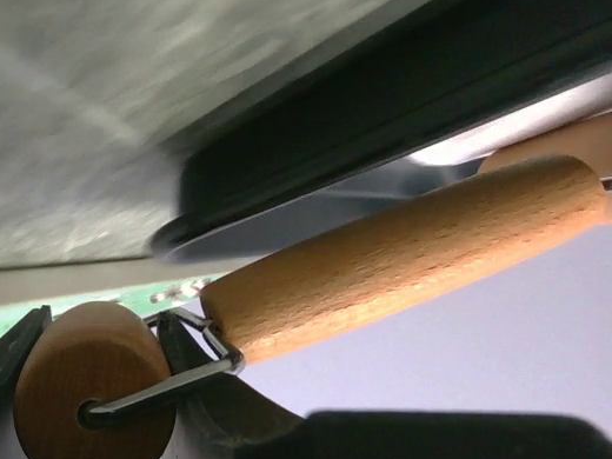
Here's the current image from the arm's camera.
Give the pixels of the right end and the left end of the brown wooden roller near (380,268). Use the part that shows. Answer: (599,178) and (215,336)
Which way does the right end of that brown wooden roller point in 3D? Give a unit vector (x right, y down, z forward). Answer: x=0.87, y=-0.37, z=0.31
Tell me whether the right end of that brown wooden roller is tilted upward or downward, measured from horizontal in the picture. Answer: Upward.
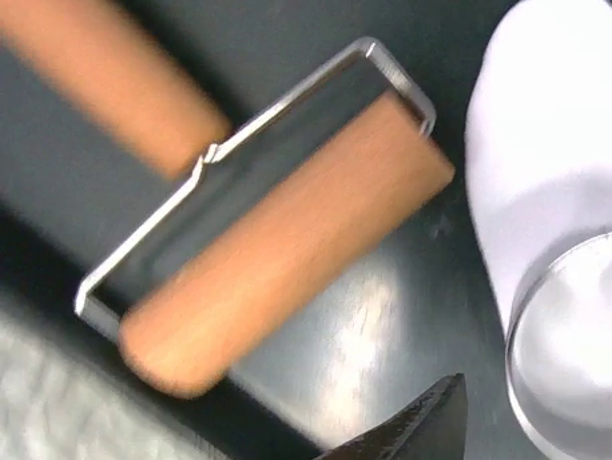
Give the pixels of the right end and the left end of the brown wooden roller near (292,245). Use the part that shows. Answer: (423,127) and (145,379)
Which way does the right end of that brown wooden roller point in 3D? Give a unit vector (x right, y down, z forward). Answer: x=0.69, y=-0.68, z=-0.24
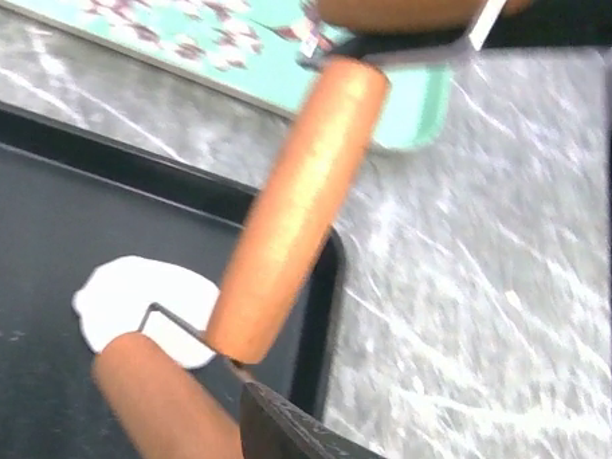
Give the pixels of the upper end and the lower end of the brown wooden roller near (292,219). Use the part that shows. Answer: (366,63) and (228,356)
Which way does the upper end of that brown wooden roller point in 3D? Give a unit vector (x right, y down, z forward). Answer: x=0.41, y=-0.91, z=0.07
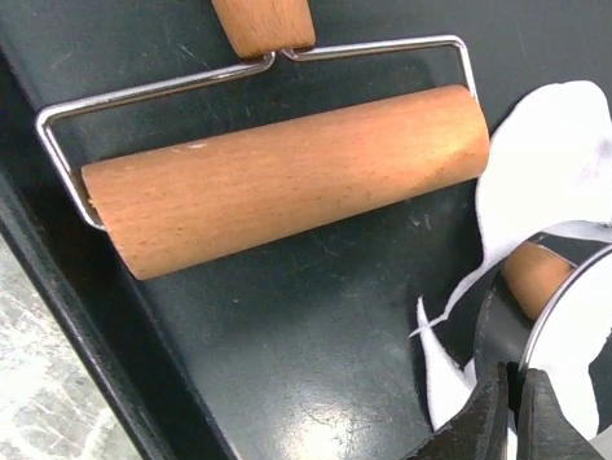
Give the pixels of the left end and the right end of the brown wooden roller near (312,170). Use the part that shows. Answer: (107,231) and (484,119)
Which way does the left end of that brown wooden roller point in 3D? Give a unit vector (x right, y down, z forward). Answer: x=-0.92, y=0.36, z=-0.14
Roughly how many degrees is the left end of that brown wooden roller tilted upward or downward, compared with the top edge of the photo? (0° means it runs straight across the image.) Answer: 16 deg downward.
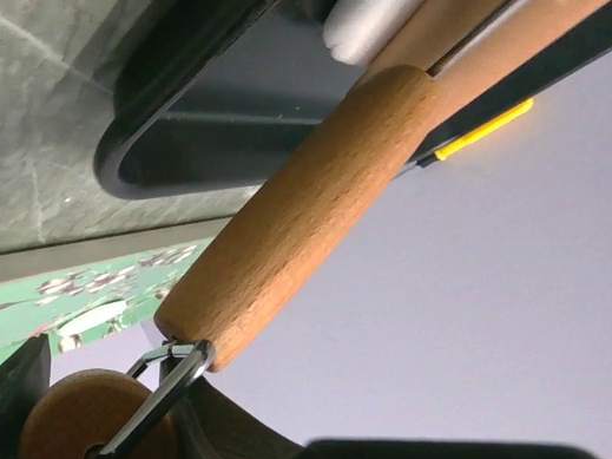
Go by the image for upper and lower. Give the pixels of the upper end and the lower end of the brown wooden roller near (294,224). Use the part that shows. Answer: (425,72) and (184,351)
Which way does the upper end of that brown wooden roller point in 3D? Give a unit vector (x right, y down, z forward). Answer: x=0.57, y=-0.70, z=0.42
